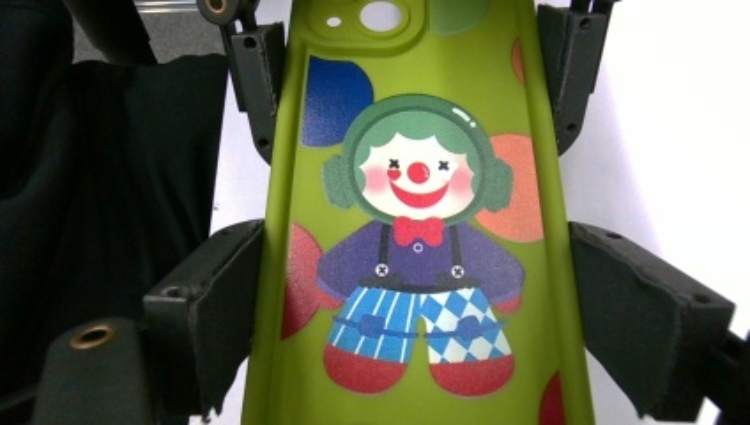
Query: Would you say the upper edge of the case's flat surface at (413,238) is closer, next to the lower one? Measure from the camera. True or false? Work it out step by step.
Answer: Normal (right, down, forward): [-0.01, -0.31, -0.95]
Result: false
